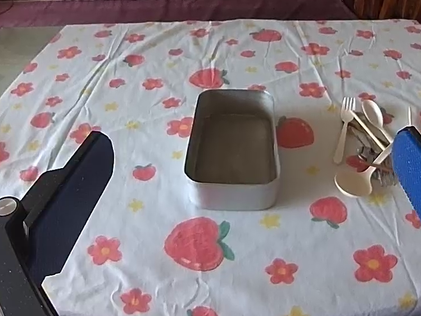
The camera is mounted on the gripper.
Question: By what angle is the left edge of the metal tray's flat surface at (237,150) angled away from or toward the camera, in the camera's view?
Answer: 1 degree away from the camera

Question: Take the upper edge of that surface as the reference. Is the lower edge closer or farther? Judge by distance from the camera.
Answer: closer

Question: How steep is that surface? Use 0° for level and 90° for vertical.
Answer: 1 degree

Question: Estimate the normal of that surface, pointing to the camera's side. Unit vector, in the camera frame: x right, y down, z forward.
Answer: [-0.06, -0.70, -0.72]

